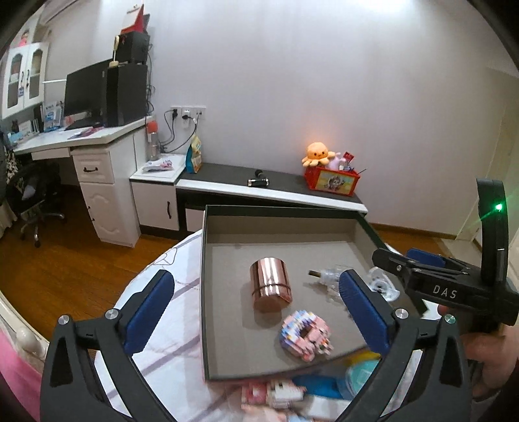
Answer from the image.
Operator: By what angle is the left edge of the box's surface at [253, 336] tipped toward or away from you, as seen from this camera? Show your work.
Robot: Normal (right, down, forward): x=0.16, y=-0.81, z=-0.56
Result: Toward me by 8 deg.
